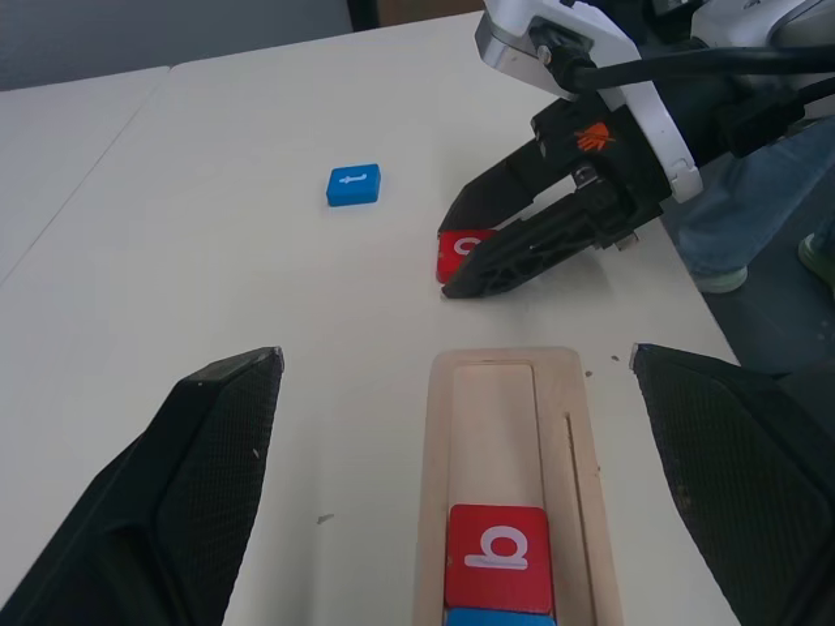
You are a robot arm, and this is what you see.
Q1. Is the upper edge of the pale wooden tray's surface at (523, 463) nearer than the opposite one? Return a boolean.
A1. false

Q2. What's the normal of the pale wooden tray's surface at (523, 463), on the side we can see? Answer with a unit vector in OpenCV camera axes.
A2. [-0.18, -0.70, -0.69]

